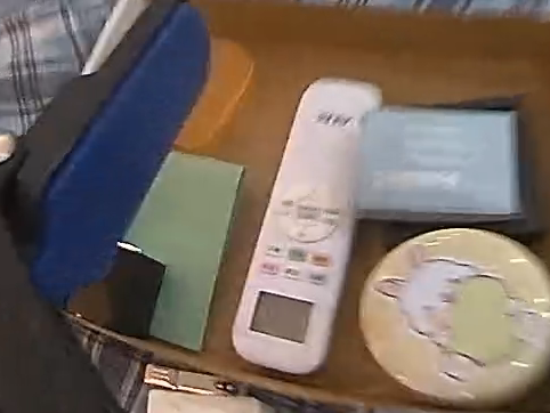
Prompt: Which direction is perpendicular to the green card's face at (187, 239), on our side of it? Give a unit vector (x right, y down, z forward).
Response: x=-0.30, y=-0.27, z=-0.91

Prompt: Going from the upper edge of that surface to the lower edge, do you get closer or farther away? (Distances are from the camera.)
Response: closer

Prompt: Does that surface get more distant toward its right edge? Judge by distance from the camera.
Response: nope

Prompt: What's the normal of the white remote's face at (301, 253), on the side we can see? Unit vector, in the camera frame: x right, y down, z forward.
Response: x=-0.31, y=-0.36, z=-0.88

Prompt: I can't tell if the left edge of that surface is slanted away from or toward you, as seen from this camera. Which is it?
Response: away

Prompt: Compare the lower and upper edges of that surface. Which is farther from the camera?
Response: upper

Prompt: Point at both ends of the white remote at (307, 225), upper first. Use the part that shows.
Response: (338, 76) and (280, 371)

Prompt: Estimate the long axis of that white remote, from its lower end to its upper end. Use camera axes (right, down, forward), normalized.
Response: x=0.23, y=-0.93, z=0.30

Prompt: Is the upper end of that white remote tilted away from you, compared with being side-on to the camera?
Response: yep

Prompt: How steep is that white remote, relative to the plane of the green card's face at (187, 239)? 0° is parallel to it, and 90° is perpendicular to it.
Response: 5°

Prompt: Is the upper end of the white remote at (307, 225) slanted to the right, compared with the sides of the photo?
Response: yep

